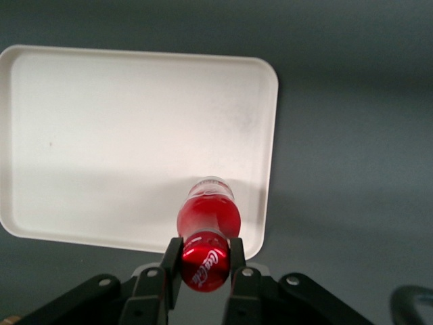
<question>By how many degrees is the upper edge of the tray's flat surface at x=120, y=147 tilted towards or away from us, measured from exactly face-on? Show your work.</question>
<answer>Normal (right, down, forward): x=-0.06, y=0.10, z=-0.99
Result: 3 deg towards us</answer>
